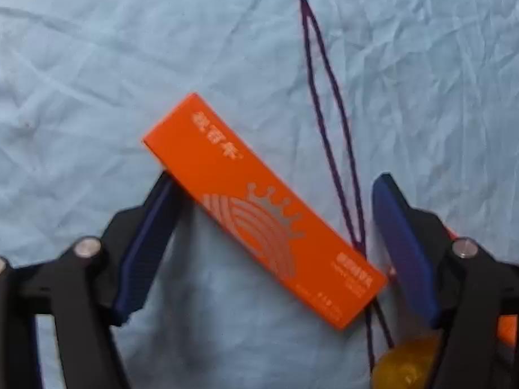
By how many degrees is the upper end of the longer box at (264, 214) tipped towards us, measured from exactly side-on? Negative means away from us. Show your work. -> Ends: upper (171, 110); lower (363, 309)
Axis, lower to upper (right, down, forward): [-0.68, -0.73, 0.00]
Result: 3
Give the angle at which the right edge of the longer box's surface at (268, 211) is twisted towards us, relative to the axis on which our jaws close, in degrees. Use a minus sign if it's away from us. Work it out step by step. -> Normal (right, down, forward): [0.06, -0.06, -1.00]
Line between the fingertips: [1.00, 0.01, -0.03]
Result: -5
